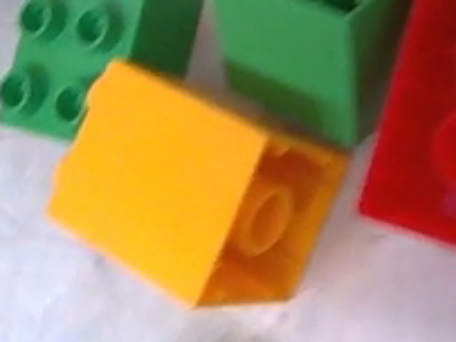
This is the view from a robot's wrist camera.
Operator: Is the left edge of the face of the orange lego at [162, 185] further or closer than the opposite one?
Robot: further
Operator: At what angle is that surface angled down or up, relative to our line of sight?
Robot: 6° up
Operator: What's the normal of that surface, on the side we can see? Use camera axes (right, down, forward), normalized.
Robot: (-0.55, -0.10, -0.83)
